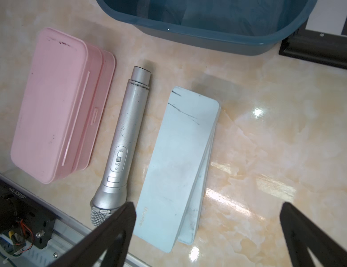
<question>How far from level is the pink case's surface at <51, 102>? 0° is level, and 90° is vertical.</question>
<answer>4°</answer>
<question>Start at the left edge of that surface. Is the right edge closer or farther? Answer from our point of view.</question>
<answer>Closer</answer>
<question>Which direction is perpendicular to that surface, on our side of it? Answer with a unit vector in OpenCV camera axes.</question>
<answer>(-0.33, 0.08, -0.94)</answer>
